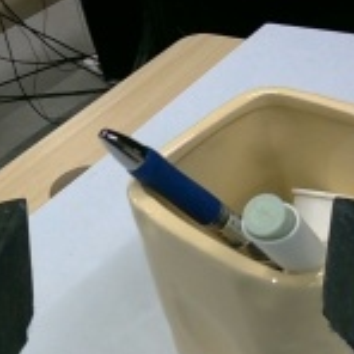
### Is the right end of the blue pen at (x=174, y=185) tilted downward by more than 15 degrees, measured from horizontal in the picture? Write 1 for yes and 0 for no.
1

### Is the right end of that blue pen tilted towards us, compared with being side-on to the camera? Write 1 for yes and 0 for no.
0

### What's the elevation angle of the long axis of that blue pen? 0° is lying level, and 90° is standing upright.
52 degrees

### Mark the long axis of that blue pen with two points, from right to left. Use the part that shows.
(x=250, y=239) and (x=100, y=131)

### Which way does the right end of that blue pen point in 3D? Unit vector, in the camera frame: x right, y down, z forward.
(0.74, 0.54, 0.39)

